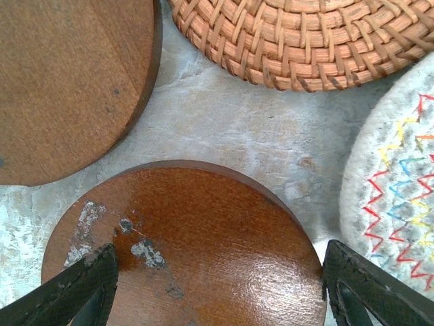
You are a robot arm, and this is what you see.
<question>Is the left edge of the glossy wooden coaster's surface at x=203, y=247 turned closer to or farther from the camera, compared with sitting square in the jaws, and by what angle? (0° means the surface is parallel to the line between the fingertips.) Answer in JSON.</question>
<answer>{"direction": "farther", "degrees": 4}</answer>
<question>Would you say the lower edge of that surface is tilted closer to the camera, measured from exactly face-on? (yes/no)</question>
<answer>No.</answer>
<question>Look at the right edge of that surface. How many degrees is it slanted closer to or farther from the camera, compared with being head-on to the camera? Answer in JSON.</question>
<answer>{"direction": "closer", "degrees": 8}</answer>
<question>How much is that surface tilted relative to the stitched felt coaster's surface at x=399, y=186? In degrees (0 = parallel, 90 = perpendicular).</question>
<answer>4°.</answer>
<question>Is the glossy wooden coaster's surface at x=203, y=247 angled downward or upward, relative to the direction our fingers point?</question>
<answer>Up.</answer>
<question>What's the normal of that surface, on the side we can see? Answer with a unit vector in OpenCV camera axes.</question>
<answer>[-0.07, 0.19, -0.98]</answer>
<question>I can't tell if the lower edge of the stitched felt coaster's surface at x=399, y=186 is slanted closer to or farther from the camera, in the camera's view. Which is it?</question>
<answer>Farther.</answer>
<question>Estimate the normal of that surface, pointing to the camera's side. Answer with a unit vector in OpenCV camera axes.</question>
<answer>[0.00, 0.21, -0.98]</answer>
